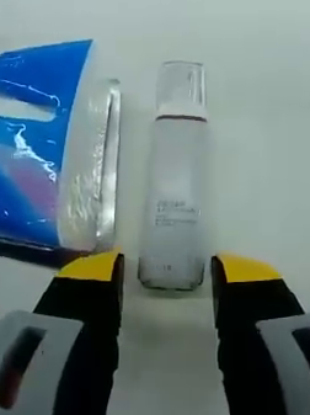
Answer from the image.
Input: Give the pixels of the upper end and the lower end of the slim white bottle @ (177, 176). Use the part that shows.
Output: (183, 62) and (169, 289)
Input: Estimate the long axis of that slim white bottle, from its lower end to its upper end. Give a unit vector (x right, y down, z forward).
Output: [0.09, -0.98, 0.16]
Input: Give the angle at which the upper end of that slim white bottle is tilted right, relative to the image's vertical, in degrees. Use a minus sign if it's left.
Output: 4
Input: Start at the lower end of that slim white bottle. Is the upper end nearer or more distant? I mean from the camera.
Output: More distant
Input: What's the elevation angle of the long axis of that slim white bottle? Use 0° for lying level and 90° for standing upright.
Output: 2°
